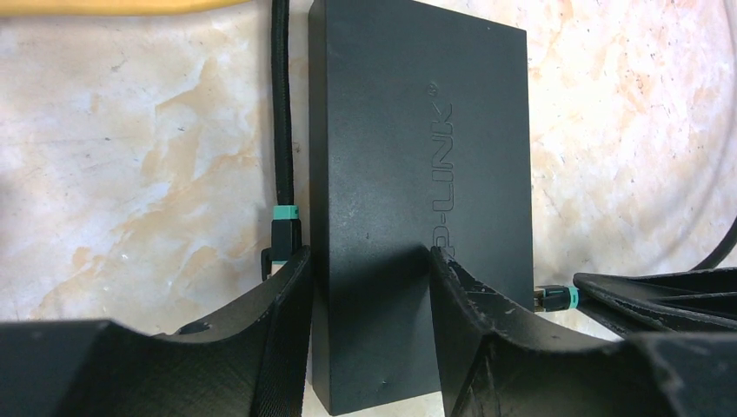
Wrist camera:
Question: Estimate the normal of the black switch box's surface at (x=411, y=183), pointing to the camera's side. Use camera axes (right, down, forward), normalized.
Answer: (0.38, -0.02, -0.92)

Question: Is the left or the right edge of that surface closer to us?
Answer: Left

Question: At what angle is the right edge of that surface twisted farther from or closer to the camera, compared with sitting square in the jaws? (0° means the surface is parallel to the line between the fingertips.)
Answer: Farther by 24°

